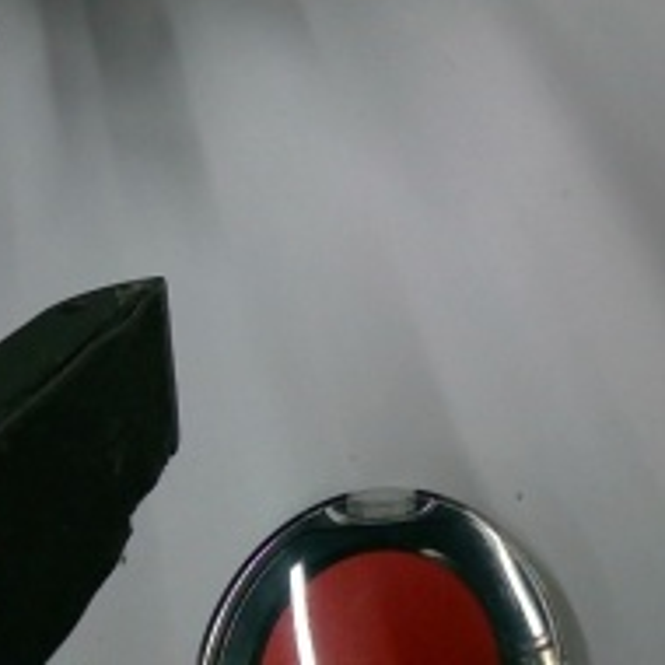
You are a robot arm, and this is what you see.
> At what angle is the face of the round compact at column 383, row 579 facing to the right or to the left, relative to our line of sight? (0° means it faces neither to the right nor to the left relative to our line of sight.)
left by 9 deg
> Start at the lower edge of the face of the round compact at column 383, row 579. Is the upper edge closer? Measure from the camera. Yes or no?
no
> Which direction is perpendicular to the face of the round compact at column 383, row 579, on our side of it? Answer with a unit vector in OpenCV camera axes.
x=-0.21, y=-0.43, z=-0.88
